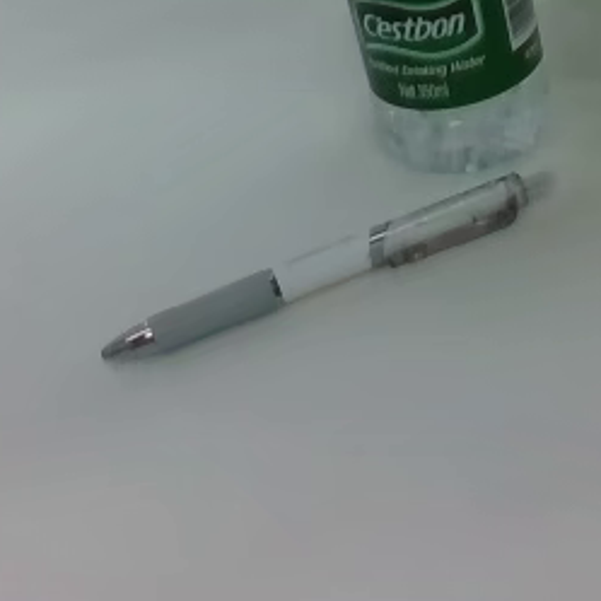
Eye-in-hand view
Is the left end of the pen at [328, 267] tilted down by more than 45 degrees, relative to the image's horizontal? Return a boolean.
false
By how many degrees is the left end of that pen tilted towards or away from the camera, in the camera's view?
towards by 7 degrees
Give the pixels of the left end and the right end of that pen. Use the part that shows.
[102, 355] and [550, 181]
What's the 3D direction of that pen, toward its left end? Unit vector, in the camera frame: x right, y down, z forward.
x=-0.93, y=0.36, z=-0.10
